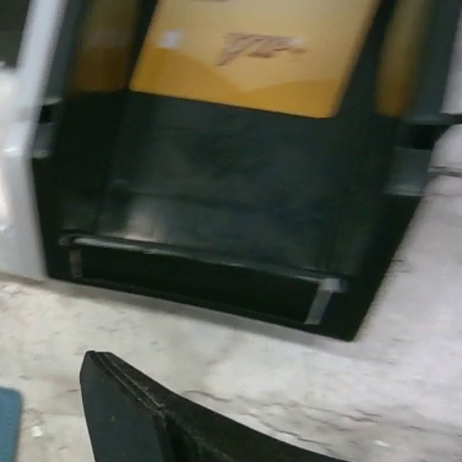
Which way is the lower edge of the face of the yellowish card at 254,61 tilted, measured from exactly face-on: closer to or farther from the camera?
Closer
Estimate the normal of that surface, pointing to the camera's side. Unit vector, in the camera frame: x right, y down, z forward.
x=-0.01, y=-0.22, z=-0.98
